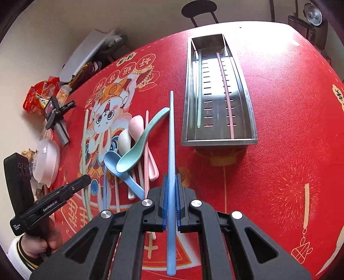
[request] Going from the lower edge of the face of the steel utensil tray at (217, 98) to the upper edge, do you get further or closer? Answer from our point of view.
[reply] Further.
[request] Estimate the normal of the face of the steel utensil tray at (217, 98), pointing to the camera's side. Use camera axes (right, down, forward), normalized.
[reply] x=-0.38, y=-0.34, z=-0.86
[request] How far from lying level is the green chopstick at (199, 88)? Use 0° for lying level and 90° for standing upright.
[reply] 0°.
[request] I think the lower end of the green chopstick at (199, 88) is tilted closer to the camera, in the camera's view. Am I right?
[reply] Yes.
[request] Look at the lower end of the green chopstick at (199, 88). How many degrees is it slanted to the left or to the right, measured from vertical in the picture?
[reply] To the left by 1°.
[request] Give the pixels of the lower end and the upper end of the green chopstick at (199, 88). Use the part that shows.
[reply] (198, 128) and (199, 49)
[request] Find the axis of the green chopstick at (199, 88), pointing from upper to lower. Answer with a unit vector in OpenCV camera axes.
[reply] x=-0.13, y=0.94, z=-0.32
